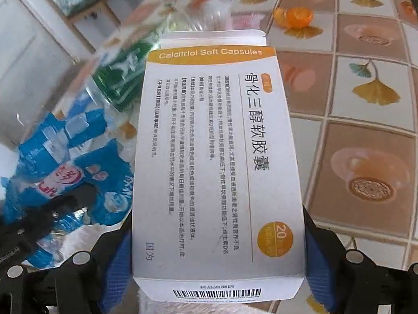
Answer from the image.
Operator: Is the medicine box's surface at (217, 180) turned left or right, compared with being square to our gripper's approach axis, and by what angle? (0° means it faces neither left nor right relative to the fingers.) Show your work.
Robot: Normal (right, down, forward): [-0.05, -0.35, -0.94]
Fingers: [0.03, -0.30, 0.95]
Result: 2° left.
